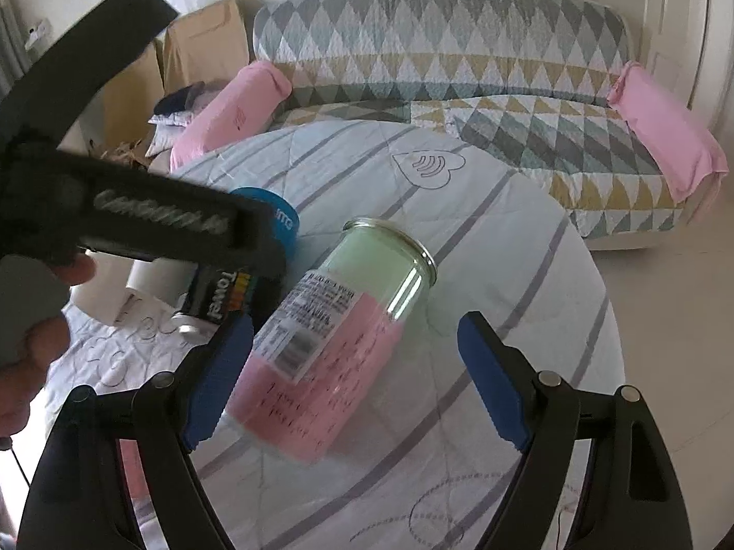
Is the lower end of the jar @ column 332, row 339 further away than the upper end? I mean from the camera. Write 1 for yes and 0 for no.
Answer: 0
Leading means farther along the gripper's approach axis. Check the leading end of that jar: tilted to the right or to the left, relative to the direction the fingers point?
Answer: Right
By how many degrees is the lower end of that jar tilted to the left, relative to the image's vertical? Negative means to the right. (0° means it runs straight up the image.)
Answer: 34
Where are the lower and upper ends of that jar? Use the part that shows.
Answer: column 258, row 443 and column 403, row 231
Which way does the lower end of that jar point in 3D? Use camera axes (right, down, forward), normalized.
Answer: x=-0.51, y=0.76, z=-0.41
